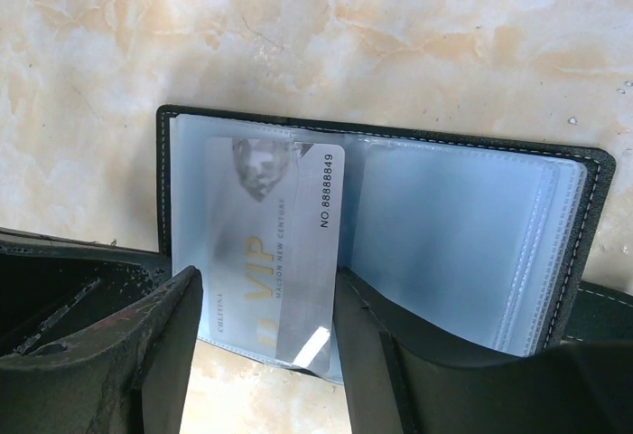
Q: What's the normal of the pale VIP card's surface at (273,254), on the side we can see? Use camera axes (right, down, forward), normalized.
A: (-0.36, 0.22, -0.91)
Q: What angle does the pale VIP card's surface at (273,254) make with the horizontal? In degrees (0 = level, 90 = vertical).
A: 6°
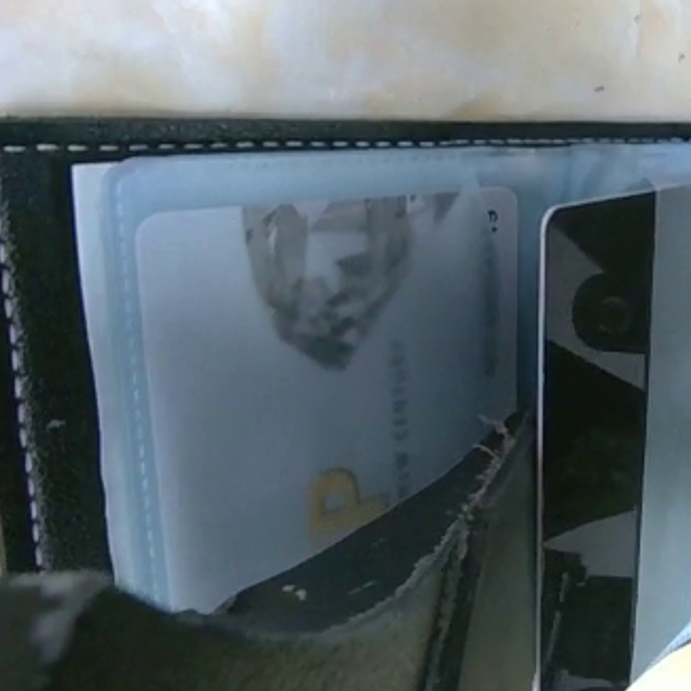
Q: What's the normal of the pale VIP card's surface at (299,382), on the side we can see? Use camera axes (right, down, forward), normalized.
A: (0.46, 0.19, -0.87)
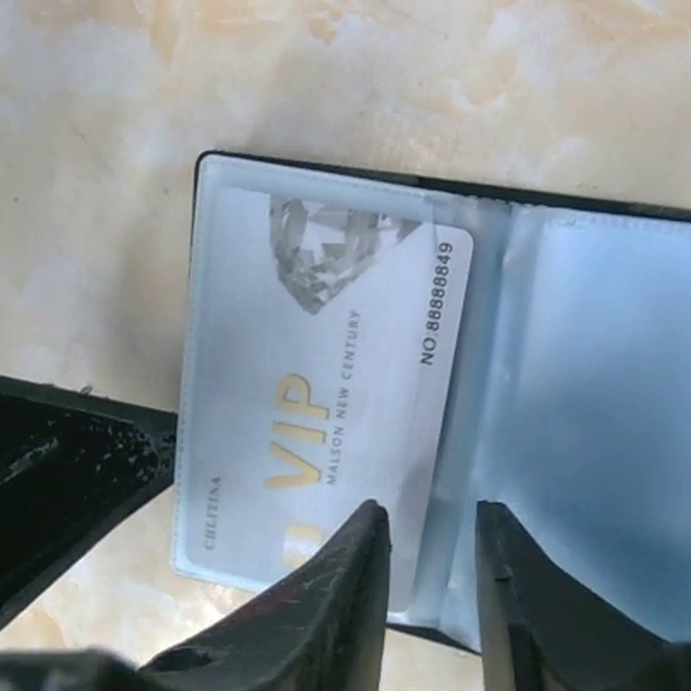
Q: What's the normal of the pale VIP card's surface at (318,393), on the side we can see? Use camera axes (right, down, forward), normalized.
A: (-0.46, 0.10, -0.88)
